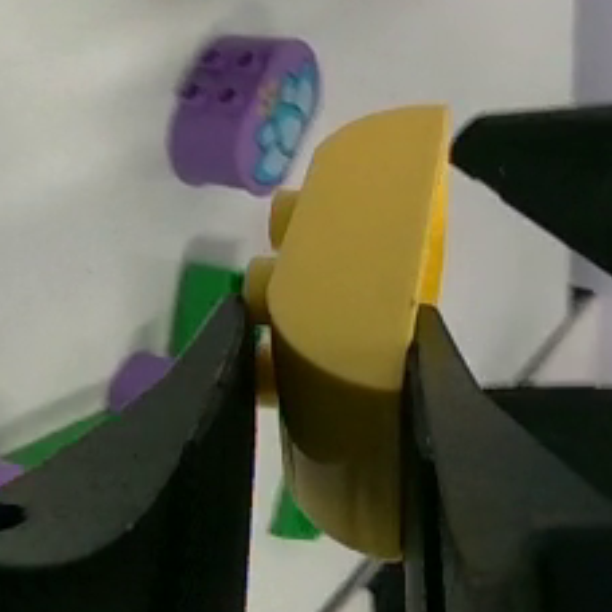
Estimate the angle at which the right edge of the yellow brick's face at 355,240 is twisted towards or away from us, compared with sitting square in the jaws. 3 deg towards.
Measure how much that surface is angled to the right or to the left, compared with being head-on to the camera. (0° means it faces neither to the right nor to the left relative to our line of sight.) 6 deg left.
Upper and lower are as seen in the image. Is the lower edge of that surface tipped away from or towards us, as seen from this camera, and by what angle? 51 deg towards.
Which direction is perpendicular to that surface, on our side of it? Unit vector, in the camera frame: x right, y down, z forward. (-0.09, -0.74, -0.67)
